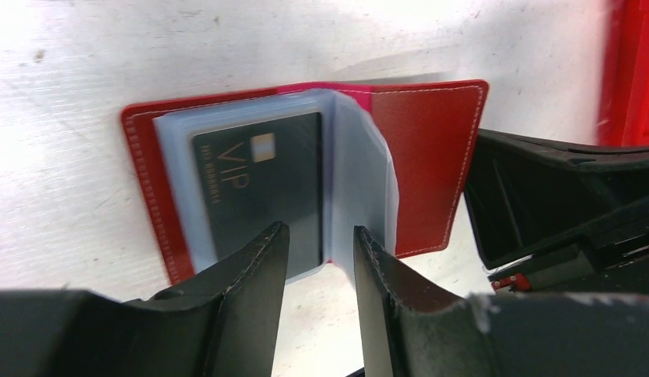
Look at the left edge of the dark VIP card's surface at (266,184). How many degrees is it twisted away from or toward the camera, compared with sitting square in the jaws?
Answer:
Toward by 29°.
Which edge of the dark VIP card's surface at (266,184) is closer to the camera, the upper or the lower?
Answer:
Upper.
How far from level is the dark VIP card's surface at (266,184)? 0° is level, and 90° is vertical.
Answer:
1°.
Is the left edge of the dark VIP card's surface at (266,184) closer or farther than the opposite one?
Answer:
Closer.
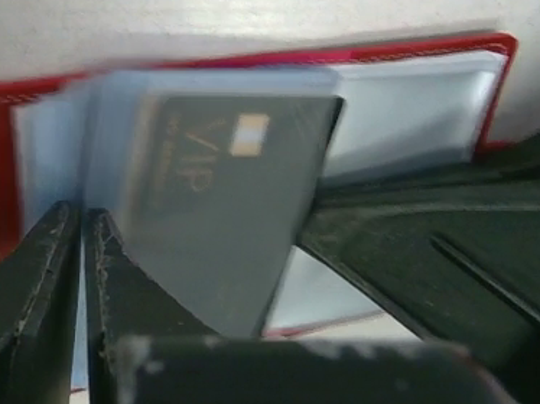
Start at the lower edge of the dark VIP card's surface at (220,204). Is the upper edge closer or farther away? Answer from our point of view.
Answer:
Closer.
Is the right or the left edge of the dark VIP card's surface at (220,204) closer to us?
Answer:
Left.
